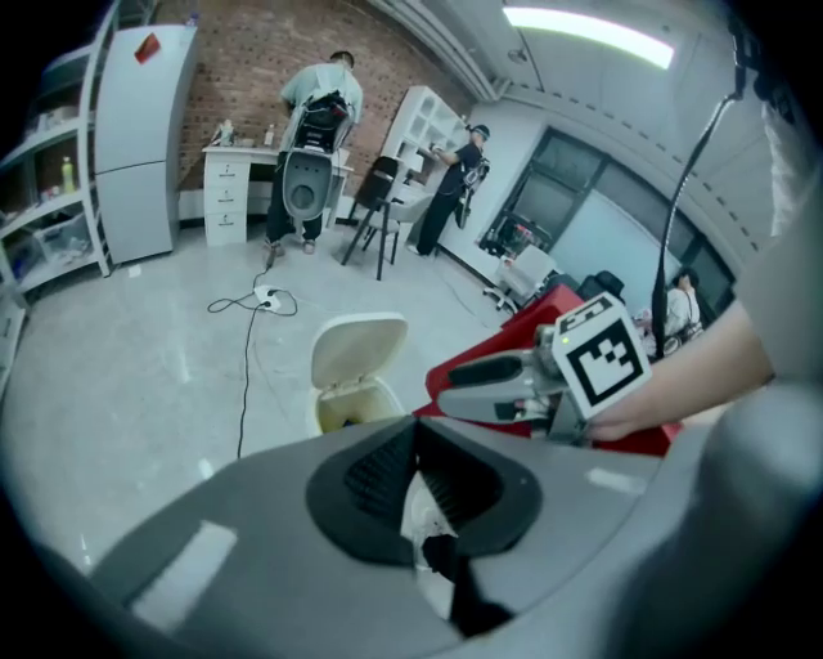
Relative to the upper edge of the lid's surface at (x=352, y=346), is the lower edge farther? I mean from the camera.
Yes
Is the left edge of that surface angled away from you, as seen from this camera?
No
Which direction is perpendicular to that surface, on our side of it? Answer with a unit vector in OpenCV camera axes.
x=0.46, y=0.77, z=-0.44
